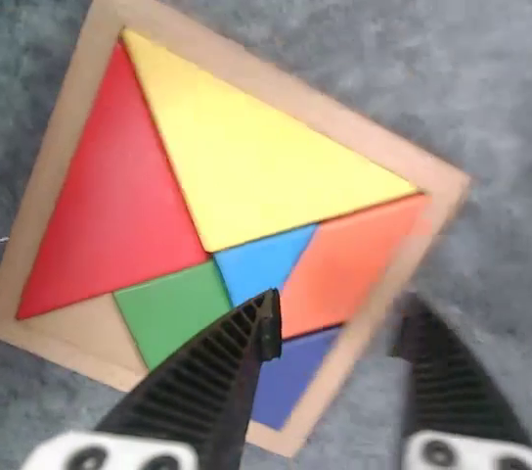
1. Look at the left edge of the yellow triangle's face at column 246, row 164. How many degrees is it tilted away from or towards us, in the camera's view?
Away from us by 5 deg.
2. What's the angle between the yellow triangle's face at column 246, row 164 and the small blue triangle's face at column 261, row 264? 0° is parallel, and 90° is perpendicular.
2 deg.
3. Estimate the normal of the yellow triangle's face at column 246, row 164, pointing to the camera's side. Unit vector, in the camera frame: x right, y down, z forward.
[-0.05, 0.26, -0.96]
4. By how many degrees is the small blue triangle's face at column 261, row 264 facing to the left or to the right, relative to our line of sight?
To the left by 6 deg.
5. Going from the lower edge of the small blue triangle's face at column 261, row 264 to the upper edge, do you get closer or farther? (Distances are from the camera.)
Closer.
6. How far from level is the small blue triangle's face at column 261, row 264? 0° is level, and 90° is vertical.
0 deg.
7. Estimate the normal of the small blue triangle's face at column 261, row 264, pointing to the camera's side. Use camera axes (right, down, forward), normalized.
[-0.08, 0.28, -0.96]
